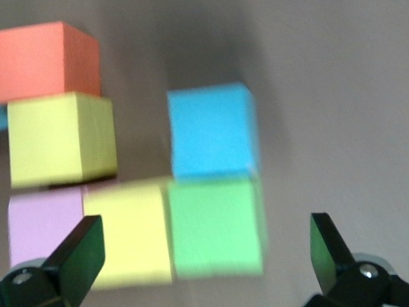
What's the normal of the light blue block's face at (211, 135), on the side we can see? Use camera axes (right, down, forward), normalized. (-0.22, 0.01, -0.98)
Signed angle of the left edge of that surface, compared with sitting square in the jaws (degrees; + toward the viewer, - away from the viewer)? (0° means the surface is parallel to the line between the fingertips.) -9
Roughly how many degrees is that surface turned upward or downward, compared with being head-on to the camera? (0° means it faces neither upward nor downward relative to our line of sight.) up by 2°
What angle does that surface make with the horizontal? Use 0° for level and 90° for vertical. 2°
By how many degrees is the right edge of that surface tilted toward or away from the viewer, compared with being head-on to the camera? toward by 11°
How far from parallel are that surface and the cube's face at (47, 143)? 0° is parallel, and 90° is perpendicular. 3°
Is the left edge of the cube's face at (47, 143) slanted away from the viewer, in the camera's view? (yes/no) yes
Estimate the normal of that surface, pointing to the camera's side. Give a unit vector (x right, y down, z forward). (-0.19, 0.05, -0.98)
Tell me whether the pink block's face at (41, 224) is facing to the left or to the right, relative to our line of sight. left
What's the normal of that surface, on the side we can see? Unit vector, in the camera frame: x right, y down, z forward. (-0.26, -0.01, -0.96)
